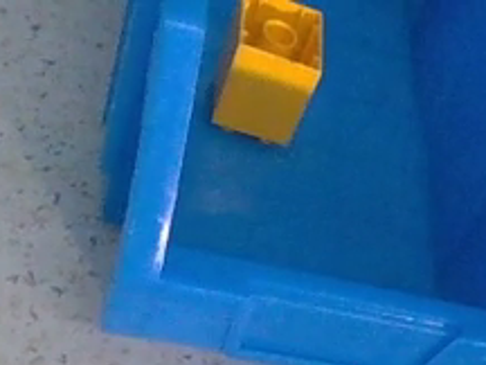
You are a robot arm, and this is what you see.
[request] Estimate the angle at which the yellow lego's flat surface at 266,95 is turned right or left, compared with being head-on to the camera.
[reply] Left by 2 deg.
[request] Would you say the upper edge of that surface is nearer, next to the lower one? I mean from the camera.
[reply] Yes.
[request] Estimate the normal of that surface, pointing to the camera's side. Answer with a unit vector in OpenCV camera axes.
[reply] [-0.04, 0.72, -0.69]
